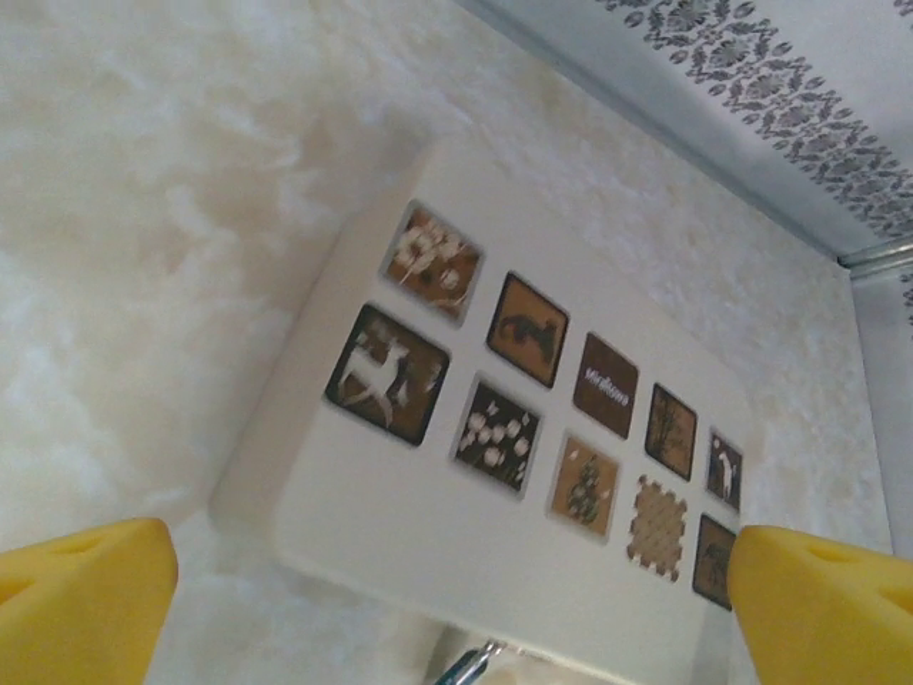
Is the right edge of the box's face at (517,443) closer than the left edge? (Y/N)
N
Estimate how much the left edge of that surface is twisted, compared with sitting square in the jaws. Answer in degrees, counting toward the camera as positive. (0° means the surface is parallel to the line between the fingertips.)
35
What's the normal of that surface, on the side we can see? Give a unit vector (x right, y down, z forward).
(0.59, -0.20, -0.78)
